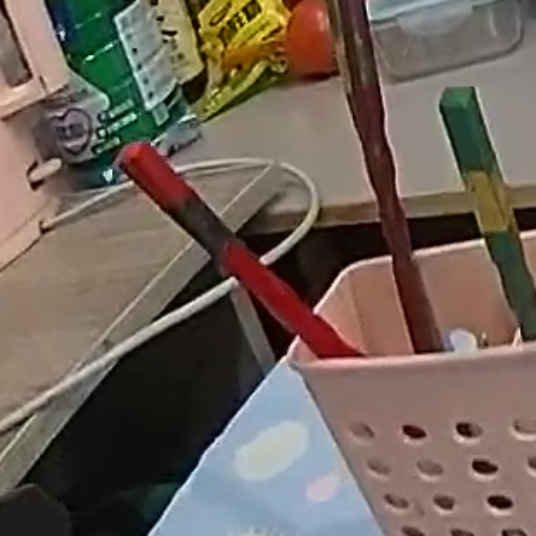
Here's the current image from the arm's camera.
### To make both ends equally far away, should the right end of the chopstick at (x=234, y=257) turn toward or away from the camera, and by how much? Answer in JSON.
{"turn": "toward", "degrees": 26}

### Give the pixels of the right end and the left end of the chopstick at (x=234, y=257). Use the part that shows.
(x=348, y=365) and (x=125, y=147)

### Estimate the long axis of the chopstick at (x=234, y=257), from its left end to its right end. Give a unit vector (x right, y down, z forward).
[0.66, 0.60, 0.45]

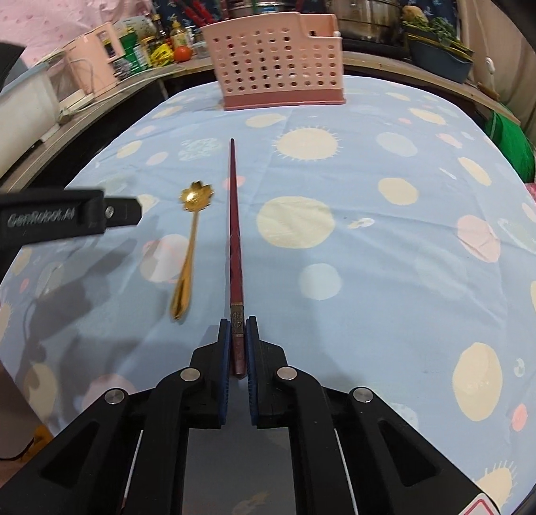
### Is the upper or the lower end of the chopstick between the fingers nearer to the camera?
the lower end

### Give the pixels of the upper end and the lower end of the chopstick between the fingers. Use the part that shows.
(x=232, y=138) and (x=239, y=378)

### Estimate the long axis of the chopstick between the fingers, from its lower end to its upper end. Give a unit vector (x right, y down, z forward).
[-0.10, -0.78, 0.62]

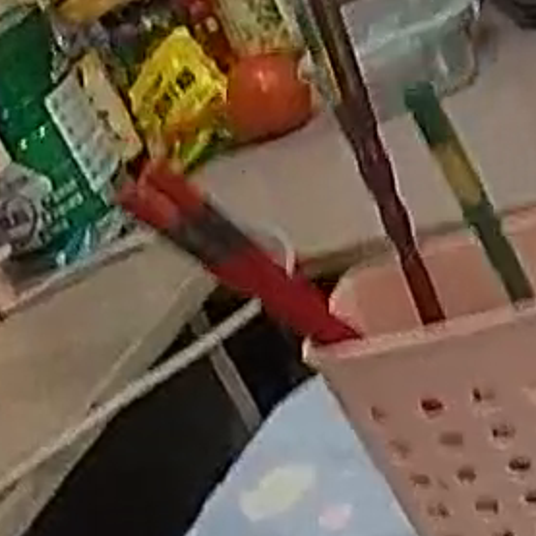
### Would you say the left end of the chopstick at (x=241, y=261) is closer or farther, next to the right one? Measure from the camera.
closer

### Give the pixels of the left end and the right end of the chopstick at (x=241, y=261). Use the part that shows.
(x=133, y=174) and (x=350, y=348)

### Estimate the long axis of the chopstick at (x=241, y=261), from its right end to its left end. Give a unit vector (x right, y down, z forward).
[-0.73, -0.58, -0.36]

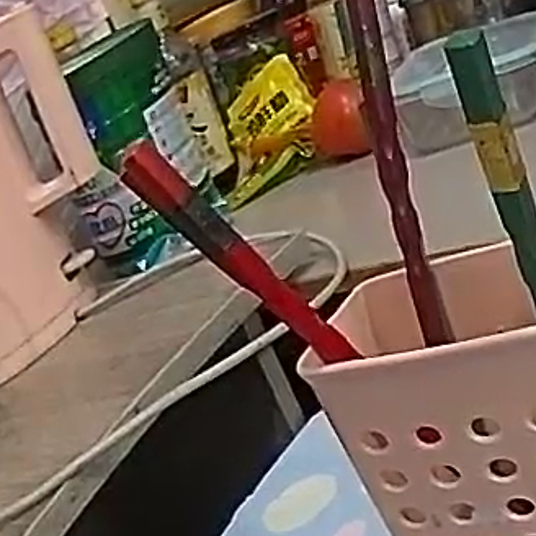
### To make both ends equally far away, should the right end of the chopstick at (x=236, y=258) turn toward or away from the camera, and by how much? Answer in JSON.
{"turn": "toward", "degrees": 19}

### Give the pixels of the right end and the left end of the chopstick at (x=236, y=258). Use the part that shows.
(x=354, y=363) and (x=123, y=152)

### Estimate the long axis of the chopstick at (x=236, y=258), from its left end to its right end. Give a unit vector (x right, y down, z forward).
[0.71, 0.61, 0.35]

